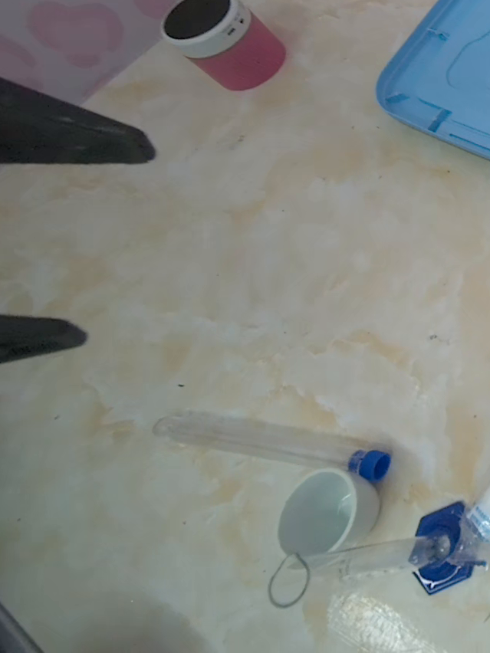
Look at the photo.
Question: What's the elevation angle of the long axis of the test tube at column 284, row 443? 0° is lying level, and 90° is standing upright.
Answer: 2°.

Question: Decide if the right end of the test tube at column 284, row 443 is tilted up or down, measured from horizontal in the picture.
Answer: Down.

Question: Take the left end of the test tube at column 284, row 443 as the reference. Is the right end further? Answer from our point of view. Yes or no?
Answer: No.

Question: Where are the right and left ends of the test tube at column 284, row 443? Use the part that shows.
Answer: column 390, row 463 and column 157, row 420

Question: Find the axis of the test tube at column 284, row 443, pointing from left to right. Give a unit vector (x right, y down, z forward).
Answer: (0.67, 0.18, -0.72)

